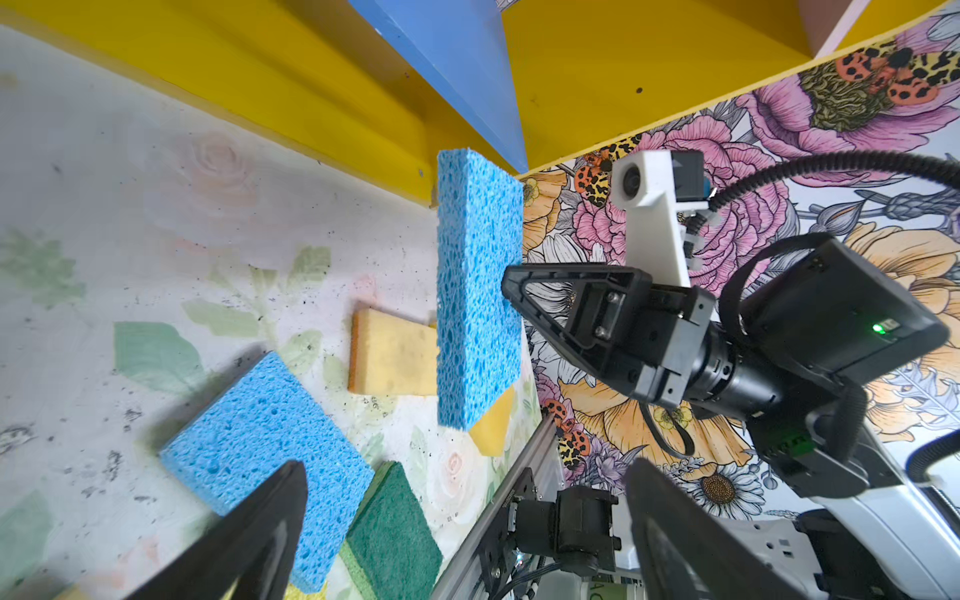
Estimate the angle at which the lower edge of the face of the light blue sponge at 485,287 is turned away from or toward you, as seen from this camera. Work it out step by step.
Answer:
Normal (right, down, forward): [0.89, 0.06, -0.44]
Result: 6 degrees away
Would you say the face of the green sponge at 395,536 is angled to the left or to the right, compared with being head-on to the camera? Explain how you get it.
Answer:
Normal (right, down, forward): [0.89, -0.18, -0.43]
Result: right
